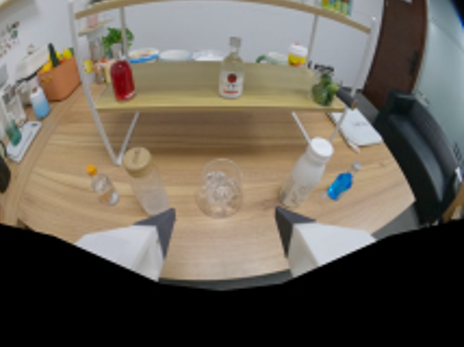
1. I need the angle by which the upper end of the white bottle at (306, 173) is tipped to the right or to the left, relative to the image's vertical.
To the right by 32 degrees.
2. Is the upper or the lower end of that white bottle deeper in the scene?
The lower end.
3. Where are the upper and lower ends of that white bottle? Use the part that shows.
(325, 140) and (284, 205)
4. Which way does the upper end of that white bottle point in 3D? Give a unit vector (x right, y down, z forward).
x=0.16, y=-0.63, z=-0.76
